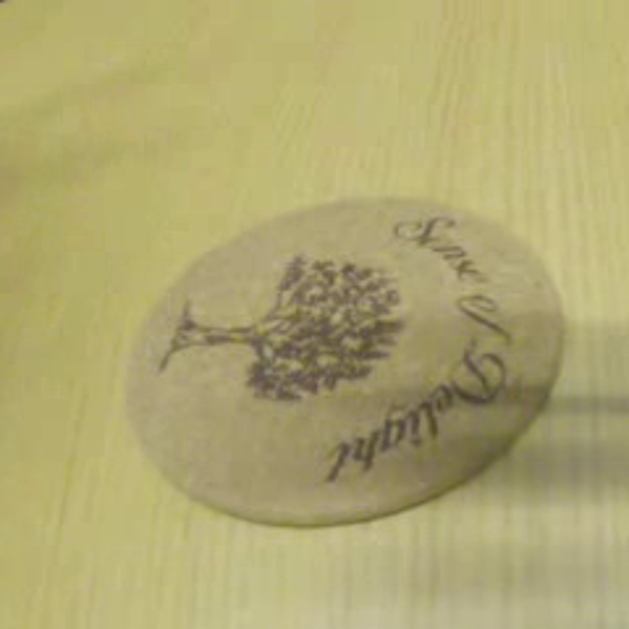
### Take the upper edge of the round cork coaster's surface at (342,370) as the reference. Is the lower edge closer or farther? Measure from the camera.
closer

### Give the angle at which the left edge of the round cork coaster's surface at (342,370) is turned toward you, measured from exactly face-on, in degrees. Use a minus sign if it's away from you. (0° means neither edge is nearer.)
-11

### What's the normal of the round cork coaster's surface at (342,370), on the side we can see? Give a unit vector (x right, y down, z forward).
(-0.18, -0.63, -0.76)

